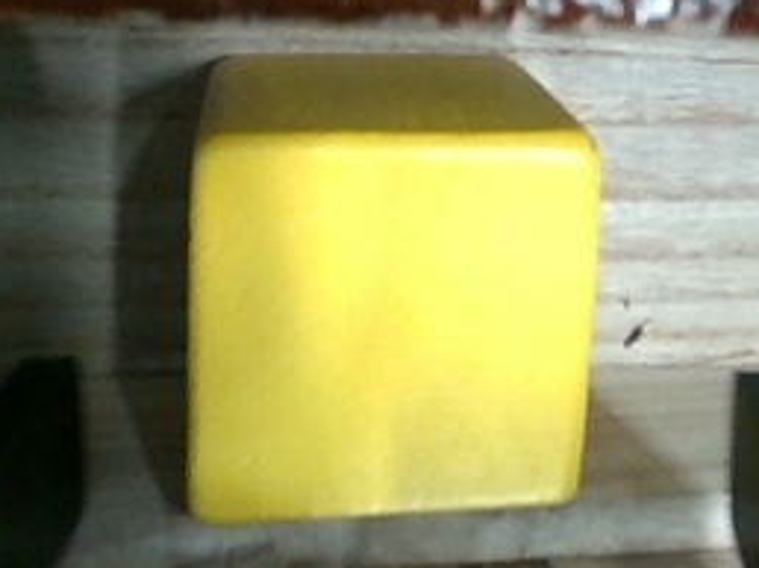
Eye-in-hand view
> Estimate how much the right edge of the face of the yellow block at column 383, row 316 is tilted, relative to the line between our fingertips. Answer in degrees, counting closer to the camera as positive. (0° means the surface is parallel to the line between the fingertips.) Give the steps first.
Normal (right, down, forward): [0.10, 0.37, -0.92]
Line between the fingertips: [1.00, 0.00, -0.09]
Result: -11
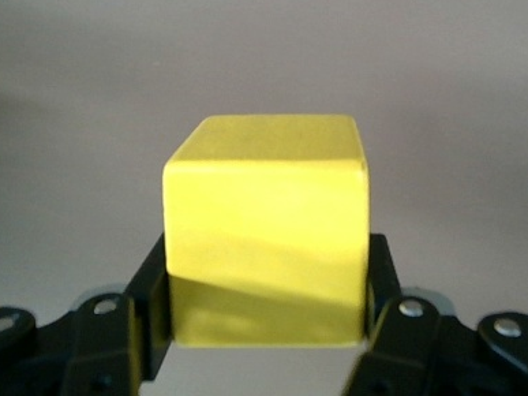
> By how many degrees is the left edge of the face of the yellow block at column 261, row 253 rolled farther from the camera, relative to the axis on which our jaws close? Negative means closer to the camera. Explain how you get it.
Normal (right, down, forward): [-0.08, 0.31, -0.95]
Line between the fingertips: [1.00, 0.00, -0.08]
Result: 0
